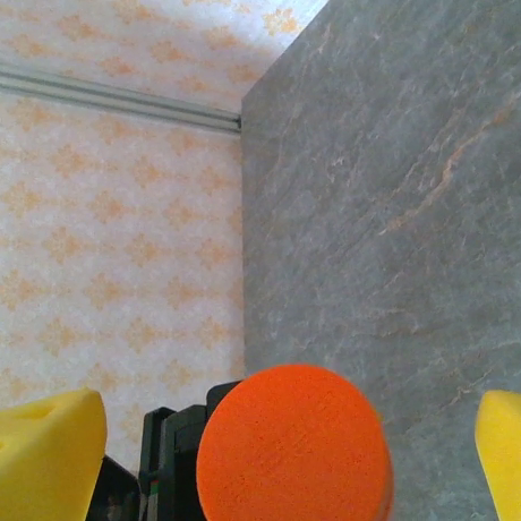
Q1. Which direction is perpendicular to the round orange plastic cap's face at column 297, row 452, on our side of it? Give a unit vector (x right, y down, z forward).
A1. (-0.22, -0.61, -0.76)

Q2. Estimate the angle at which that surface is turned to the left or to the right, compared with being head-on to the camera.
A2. left by 9 deg

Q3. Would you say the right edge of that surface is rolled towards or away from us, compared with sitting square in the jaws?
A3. towards

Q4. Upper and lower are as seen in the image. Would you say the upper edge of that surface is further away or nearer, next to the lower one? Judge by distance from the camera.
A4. further away

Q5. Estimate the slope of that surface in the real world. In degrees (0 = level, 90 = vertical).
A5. 57 deg

